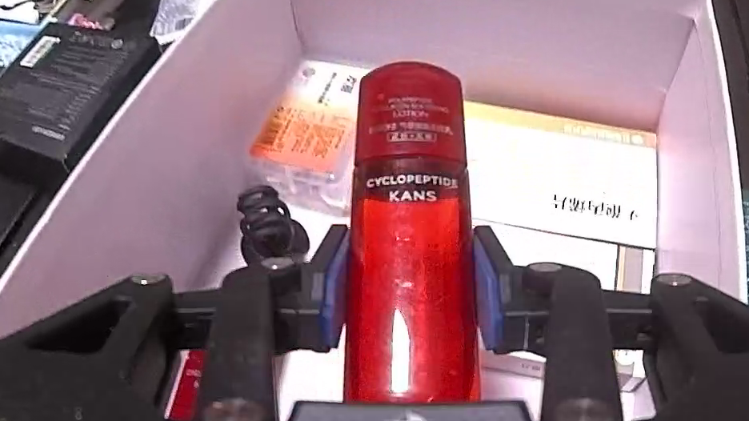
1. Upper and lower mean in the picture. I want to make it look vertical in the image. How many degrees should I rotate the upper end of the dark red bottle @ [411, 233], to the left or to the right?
0 degrees.
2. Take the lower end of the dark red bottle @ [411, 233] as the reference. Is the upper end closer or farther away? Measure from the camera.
Farther away.
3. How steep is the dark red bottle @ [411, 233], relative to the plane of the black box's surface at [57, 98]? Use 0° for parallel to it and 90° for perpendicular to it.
11 degrees.
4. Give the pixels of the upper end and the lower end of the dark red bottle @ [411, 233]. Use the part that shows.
[412, 62] and [410, 402]
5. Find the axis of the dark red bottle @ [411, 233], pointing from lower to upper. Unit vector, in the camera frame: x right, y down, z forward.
[0.04, -0.92, 0.40]
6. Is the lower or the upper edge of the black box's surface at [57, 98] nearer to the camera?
Lower.
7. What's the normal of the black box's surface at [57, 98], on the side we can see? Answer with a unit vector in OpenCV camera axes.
[-0.06, -0.57, -0.82]
